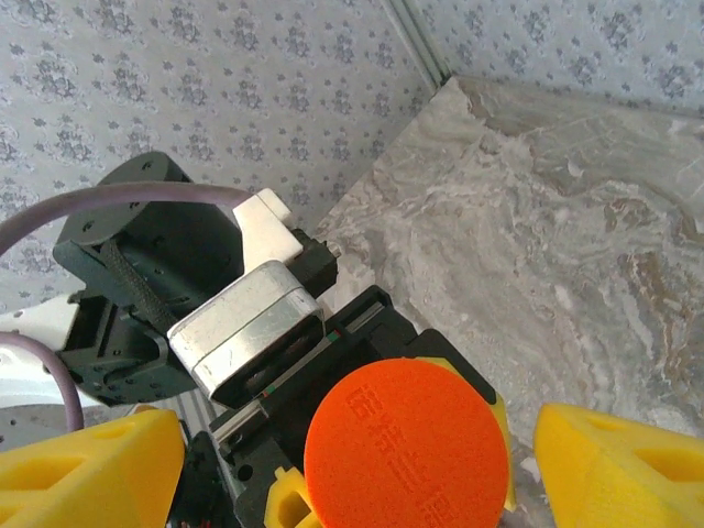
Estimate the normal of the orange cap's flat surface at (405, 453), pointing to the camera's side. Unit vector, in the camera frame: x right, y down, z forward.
[-0.08, -0.50, -0.86]
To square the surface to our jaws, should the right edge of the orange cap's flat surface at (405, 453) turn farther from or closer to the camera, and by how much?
Turn it 4° farther from the camera
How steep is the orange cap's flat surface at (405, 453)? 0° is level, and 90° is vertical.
29°
